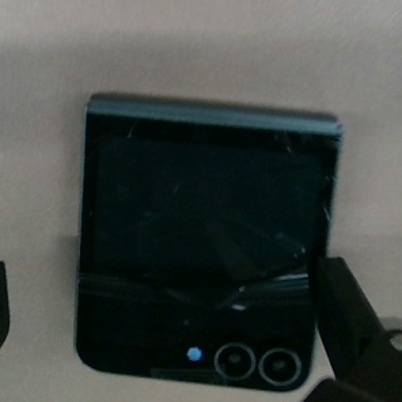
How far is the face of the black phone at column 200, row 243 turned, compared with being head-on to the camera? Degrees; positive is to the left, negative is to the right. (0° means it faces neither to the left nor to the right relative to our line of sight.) 3
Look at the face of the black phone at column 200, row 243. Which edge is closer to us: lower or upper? upper
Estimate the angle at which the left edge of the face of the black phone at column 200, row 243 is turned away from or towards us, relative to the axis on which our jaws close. away by 3°
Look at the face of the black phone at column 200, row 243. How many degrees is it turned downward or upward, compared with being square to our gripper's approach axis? down by 1°
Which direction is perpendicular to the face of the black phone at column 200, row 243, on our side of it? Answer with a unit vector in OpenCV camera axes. (-0.04, 0.35, -0.94)
